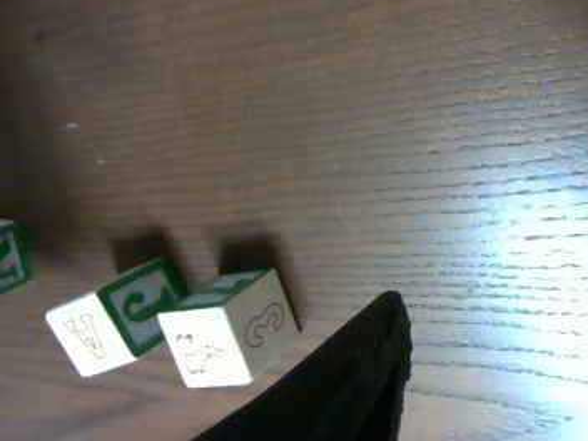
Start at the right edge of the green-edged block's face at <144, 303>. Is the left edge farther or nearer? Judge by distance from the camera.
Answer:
Nearer.
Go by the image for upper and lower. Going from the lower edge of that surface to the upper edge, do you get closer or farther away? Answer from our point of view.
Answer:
Farther away.
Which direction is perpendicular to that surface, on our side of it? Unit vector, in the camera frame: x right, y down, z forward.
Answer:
[0.71, -0.27, -0.65]
